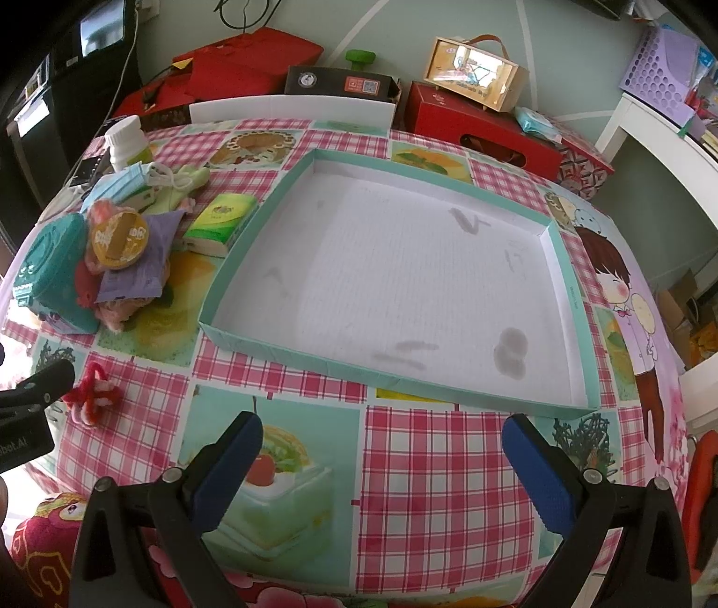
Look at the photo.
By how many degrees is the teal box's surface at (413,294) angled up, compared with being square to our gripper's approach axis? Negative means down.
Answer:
44
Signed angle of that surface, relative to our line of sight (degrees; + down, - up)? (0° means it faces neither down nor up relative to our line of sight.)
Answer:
-36
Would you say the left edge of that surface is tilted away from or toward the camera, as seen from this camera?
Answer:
Toward.
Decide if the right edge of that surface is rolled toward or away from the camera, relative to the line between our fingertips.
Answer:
Away.
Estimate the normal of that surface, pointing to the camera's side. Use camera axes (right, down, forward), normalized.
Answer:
x=0.10, y=-0.55, z=-0.83
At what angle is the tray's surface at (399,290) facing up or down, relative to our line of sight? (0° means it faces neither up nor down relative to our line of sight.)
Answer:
37 degrees up.
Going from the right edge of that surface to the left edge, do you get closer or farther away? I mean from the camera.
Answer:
Closer.
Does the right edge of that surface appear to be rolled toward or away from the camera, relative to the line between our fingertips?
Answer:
Away.
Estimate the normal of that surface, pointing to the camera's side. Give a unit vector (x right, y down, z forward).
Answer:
x=0.11, y=-0.55, z=-0.83
